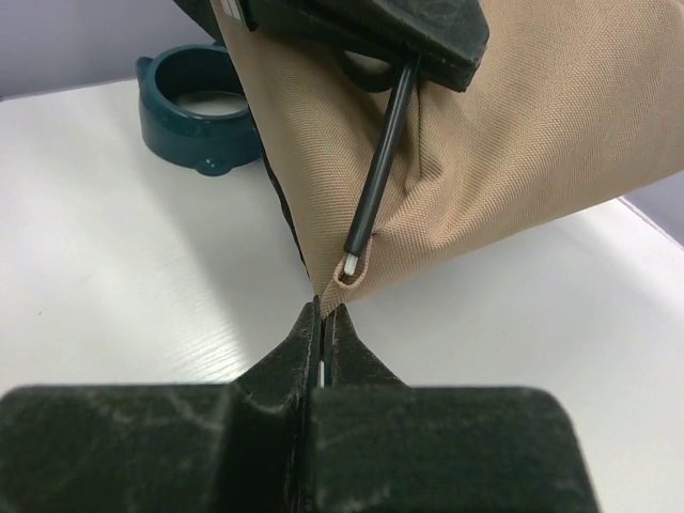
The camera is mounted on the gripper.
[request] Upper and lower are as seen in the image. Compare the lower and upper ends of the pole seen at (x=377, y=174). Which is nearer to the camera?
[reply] lower
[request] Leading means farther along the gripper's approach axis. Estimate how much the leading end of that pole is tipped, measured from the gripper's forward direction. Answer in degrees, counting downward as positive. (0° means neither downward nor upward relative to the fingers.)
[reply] -33
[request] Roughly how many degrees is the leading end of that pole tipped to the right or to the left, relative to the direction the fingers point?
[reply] 20° right
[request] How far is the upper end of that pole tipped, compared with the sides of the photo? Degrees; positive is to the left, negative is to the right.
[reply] -17
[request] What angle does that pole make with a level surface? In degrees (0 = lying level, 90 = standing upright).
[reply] 33°
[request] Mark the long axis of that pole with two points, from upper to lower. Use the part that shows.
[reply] (x=411, y=63) and (x=347, y=275)
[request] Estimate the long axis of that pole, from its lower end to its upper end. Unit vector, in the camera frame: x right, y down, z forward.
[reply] (0.29, -0.95, 0.12)
